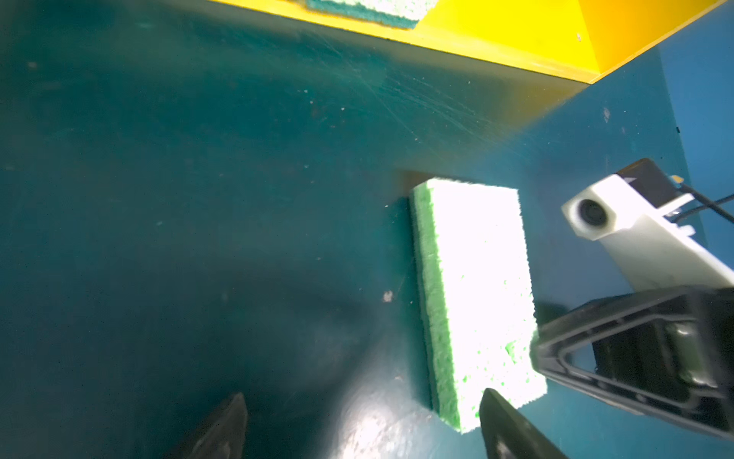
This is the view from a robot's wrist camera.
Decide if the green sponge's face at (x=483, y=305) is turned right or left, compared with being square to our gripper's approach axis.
right

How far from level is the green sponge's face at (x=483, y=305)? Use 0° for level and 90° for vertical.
2°

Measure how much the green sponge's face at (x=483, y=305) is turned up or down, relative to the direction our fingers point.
35° up

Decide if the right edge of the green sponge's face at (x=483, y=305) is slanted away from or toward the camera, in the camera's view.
away

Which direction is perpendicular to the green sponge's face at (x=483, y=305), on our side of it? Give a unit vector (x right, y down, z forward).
[0.45, -0.18, -0.87]

